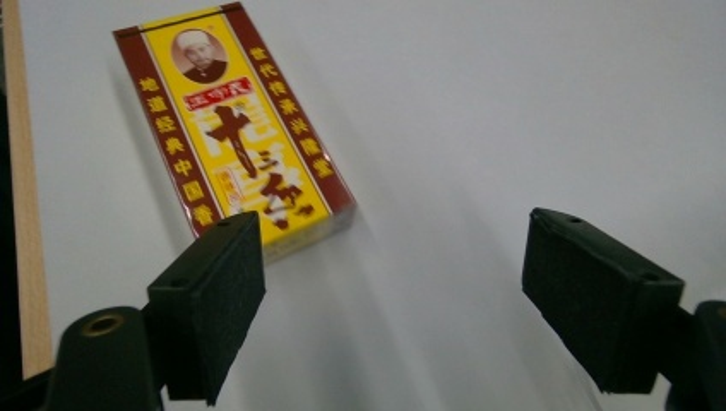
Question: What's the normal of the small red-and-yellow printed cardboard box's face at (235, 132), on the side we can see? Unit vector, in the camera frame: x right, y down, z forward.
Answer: [0.12, -0.39, -0.91]

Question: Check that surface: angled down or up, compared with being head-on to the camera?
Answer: up

